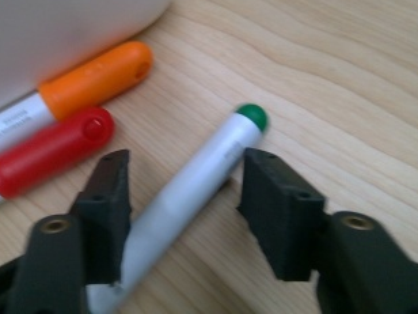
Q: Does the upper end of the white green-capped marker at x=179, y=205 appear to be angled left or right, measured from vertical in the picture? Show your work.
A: Ends: upper x=258, y=106; lower x=92, y=313
Result: Right
